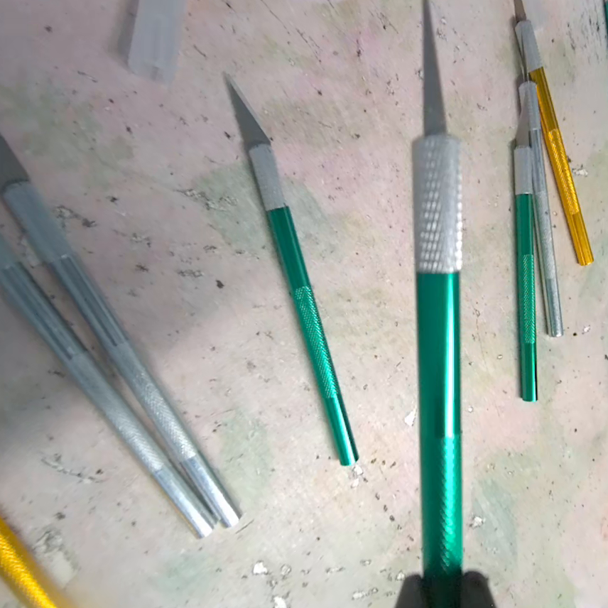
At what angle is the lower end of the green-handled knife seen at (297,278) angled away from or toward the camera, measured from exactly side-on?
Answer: 5 degrees away from the camera.
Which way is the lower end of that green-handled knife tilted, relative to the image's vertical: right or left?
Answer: Right.
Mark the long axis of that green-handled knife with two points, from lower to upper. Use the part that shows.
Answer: (351,465) and (236,72)
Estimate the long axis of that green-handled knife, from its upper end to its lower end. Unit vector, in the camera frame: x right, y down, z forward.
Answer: (0.29, 0.95, 0.12)
